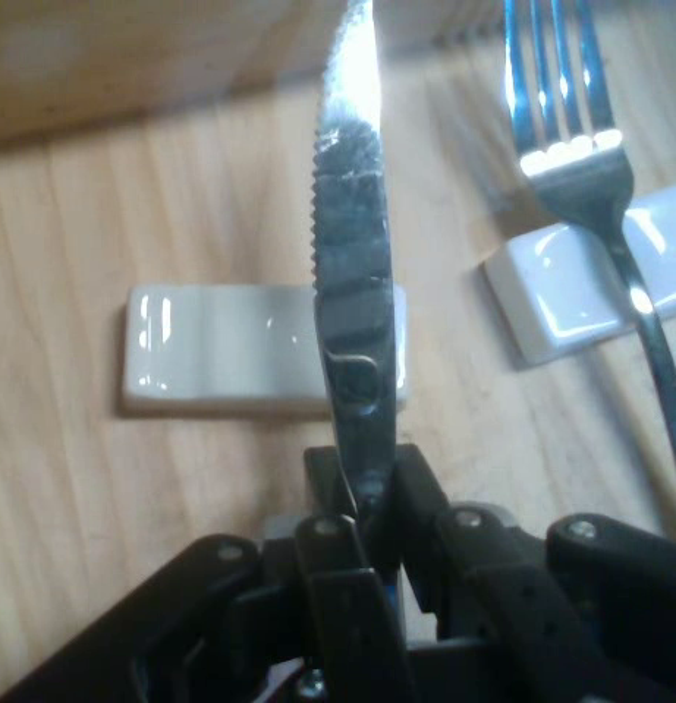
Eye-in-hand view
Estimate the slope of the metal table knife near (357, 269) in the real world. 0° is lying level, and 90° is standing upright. 23 degrees
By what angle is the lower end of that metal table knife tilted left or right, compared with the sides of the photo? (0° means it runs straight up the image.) Right by 1 degree
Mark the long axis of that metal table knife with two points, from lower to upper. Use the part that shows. (363, 523) and (353, 0)
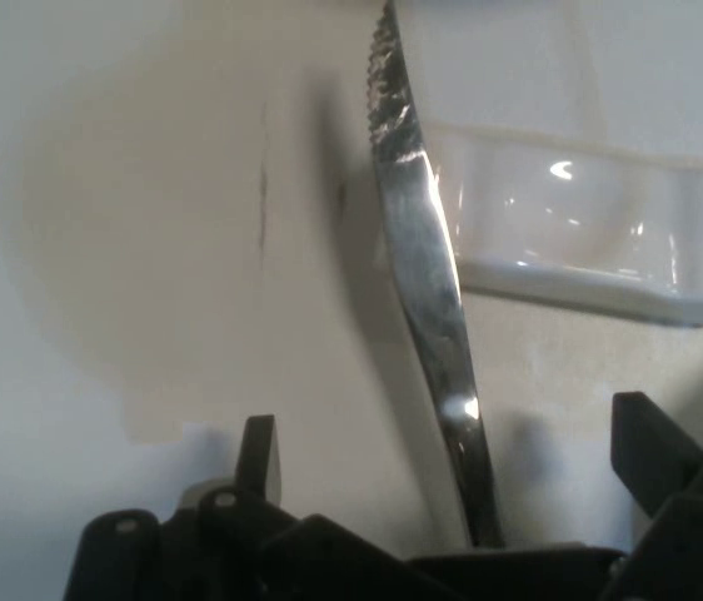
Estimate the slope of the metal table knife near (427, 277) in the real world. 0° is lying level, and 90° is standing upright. 13 degrees
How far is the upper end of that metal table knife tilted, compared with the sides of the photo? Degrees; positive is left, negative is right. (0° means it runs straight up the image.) 12
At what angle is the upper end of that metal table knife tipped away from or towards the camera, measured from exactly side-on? Towards the camera by 3 degrees
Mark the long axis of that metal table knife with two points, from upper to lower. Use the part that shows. (369, 7) and (488, 548)
